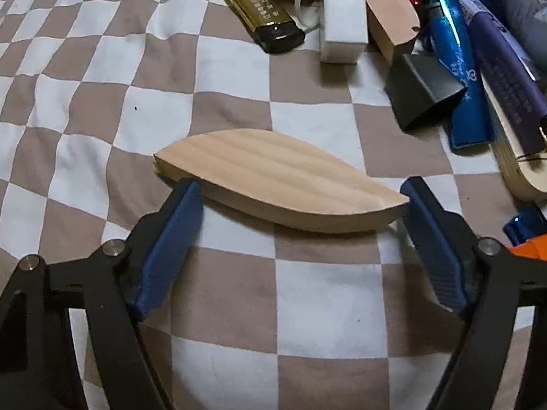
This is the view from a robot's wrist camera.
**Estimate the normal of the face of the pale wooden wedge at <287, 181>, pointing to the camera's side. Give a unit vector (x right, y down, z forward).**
[-0.14, -0.36, -0.92]

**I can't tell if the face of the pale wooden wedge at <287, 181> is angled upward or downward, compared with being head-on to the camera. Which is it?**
up

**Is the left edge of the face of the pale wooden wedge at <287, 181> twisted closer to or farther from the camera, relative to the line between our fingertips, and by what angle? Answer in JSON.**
{"direction": "farther", "degrees": 5}

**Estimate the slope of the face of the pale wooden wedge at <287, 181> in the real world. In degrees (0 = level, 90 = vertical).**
7°

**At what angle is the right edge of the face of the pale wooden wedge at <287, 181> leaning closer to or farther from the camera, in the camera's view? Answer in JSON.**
{"direction": "closer", "degrees": 6}

